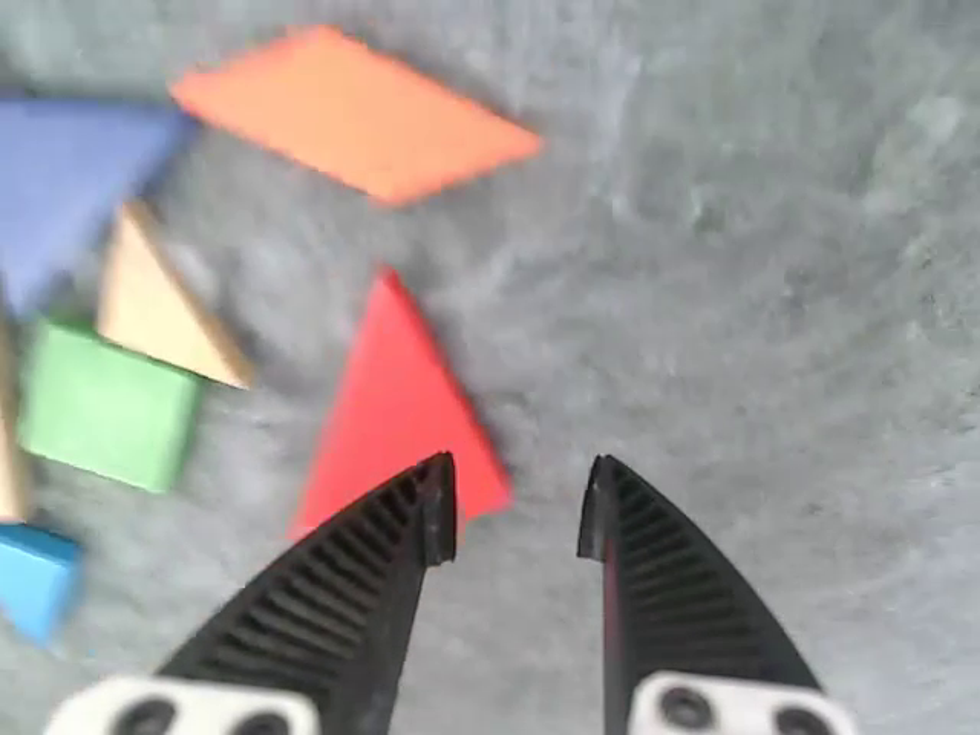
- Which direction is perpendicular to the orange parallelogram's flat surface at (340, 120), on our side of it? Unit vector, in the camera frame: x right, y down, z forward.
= (0.00, 0.39, -0.92)
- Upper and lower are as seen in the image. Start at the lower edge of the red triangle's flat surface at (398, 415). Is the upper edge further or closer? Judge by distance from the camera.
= closer
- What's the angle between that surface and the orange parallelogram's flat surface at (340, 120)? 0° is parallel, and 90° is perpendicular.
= 2°
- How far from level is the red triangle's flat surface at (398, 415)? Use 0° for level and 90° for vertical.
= 2°
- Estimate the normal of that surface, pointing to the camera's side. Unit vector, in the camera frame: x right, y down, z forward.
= (-0.05, 0.40, -0.92)
